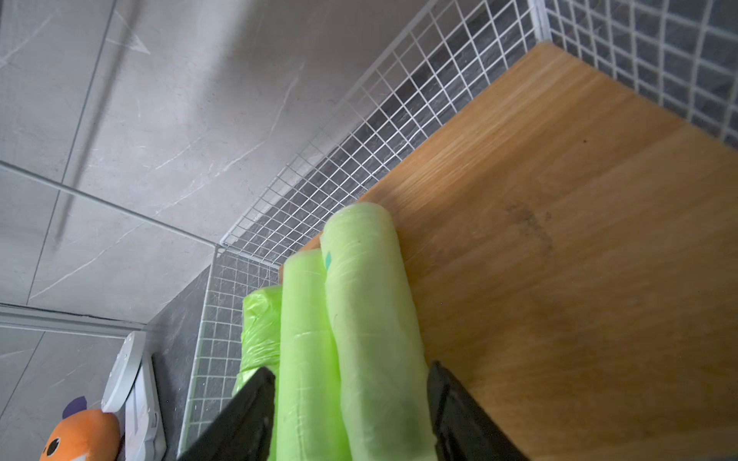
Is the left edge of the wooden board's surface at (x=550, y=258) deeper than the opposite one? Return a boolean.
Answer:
true
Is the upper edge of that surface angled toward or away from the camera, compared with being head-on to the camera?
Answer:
away
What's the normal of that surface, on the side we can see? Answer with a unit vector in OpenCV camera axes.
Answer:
[-0.64, -0.33, -0.69]
